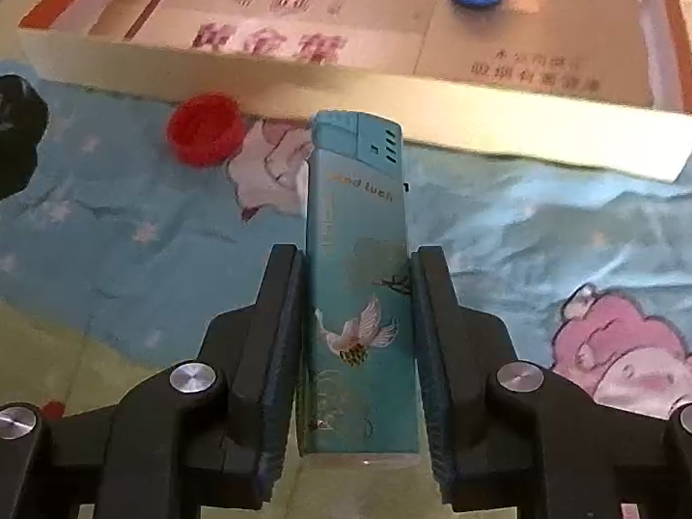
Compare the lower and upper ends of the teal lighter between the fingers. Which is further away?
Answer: upper
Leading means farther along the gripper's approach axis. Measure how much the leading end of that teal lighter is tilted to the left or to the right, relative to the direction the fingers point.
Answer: left by 1°
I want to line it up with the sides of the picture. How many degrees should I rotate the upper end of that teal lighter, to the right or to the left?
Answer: turn it right by 1°
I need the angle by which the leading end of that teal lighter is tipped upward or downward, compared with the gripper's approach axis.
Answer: up by 32°
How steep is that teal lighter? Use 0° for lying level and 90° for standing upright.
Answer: 3°
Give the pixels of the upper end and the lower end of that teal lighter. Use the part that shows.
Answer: (354, 111) and (357, 455)
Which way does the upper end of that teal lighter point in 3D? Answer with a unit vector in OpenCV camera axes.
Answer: x=0.00, y=-0.88, z=0.48
